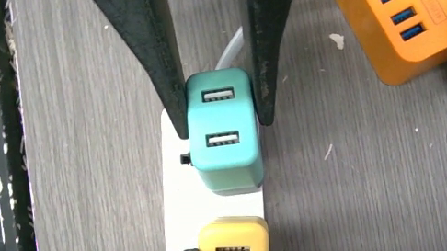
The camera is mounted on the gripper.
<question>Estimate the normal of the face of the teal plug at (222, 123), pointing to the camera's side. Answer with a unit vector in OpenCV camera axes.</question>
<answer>x=-0.13, y=-0.30, z=-0.95</answer>
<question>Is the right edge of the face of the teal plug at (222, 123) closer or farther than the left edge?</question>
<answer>closer</answer>
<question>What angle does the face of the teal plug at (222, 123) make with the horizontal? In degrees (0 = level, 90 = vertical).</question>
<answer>3°</answer>
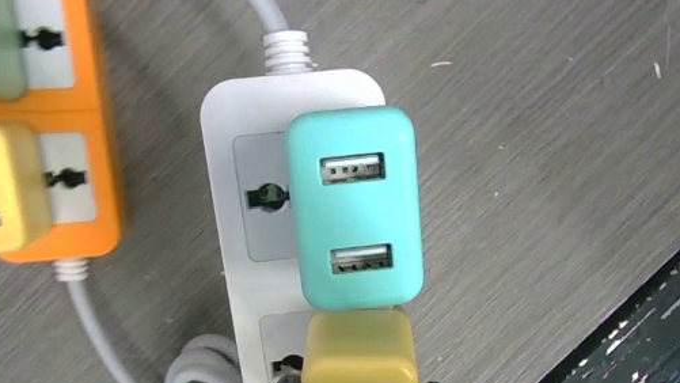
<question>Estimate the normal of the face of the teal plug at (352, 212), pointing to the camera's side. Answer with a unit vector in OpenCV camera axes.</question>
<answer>x=-0.03, y=0.09, z=-1.00</answer>
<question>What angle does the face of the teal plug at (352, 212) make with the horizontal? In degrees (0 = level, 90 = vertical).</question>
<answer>15°</answer>
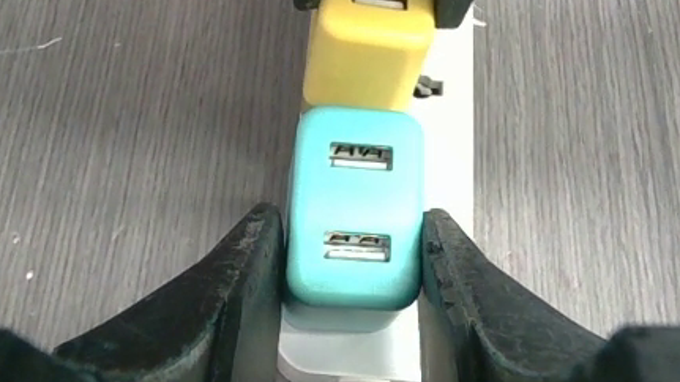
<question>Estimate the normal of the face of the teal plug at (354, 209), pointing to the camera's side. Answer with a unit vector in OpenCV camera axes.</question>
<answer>x=0.08, y=-0.24, z=-0.97</answer>
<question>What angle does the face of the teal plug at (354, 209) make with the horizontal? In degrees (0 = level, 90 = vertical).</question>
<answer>6°</answer>
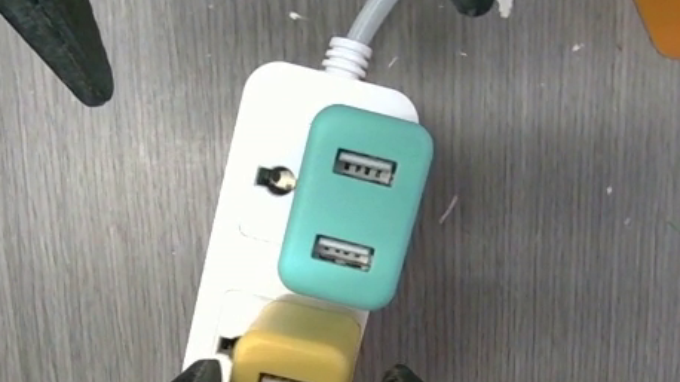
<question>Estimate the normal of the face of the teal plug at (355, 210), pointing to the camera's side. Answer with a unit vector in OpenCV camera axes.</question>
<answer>x=-0.03, y=0.04, z=-1.00</answer>
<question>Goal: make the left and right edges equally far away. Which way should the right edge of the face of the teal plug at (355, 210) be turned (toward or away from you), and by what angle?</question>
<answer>0°</answer>
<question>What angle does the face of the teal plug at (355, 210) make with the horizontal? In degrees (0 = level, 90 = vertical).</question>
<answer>2°</answer>
